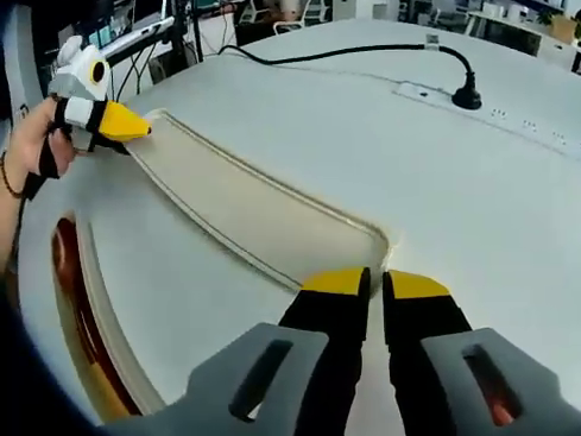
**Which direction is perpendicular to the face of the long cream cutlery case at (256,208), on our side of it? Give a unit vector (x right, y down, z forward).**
(-0.20, -0.45, -0.87)

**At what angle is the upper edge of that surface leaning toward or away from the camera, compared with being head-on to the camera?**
Away by 31°

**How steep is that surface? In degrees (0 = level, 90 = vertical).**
11°

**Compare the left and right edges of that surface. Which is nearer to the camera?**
Right

